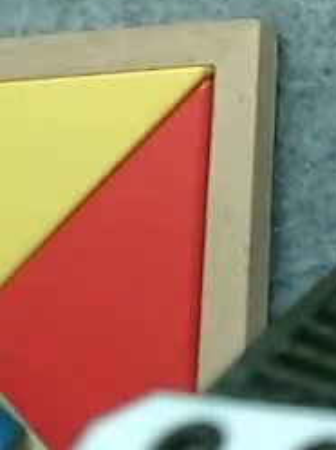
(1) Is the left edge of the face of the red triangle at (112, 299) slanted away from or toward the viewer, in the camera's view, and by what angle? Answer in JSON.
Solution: {"direction": "away", "degrees": 32}
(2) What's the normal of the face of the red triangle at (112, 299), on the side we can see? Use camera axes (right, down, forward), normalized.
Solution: x=-0.49, y=-0.02, z=-0.87
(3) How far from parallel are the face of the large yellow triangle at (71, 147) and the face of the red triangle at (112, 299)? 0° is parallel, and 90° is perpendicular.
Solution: 2°.
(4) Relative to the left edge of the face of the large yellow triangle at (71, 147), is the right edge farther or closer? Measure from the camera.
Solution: Closer.
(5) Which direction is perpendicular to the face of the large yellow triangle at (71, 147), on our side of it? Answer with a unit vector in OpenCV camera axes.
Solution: x=-0.51, y=-0.04, z=-0.86
